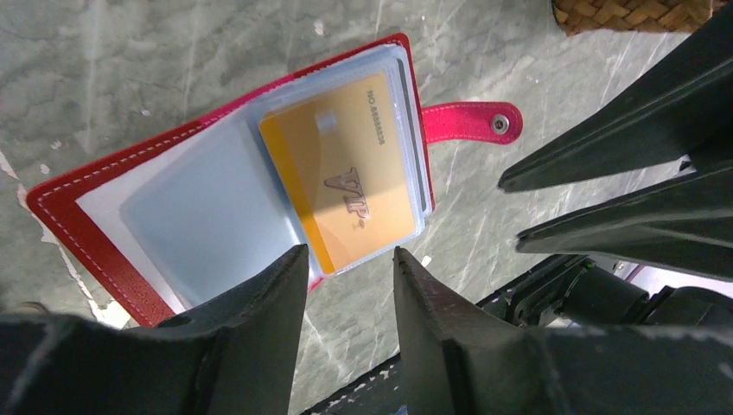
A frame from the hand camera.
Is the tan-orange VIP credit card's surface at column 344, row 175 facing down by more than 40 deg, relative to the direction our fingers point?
No.
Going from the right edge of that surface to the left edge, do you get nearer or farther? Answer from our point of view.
Nearer.
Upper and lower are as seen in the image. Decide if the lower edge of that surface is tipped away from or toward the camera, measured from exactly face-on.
Away.
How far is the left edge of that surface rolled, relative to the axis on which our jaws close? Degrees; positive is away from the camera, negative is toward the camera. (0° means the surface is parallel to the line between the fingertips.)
-24
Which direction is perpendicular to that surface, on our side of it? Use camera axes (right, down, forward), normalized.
(0.41, 0.44, -0.80)
